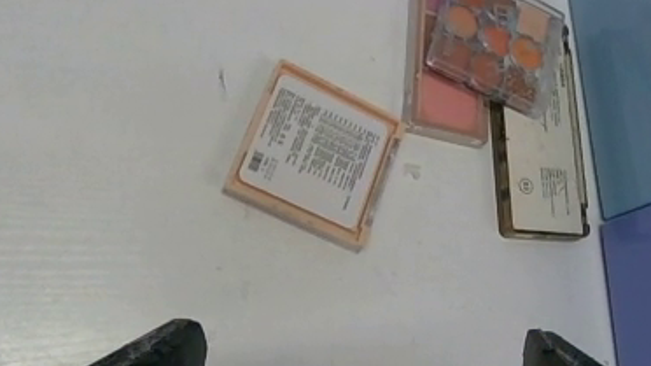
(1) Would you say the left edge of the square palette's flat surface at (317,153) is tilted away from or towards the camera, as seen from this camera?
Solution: Towards the camera.
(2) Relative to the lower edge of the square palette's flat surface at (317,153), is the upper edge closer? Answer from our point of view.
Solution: No.
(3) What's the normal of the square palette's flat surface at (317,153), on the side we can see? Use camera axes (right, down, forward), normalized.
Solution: (0.32, -0.29, -0.90)
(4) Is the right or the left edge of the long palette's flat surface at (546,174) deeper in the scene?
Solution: The right edge.
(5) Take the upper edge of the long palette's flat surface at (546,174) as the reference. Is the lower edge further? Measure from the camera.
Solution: No.
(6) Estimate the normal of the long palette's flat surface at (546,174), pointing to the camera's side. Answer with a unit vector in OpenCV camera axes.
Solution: (0.31, -0.30, -0.90)
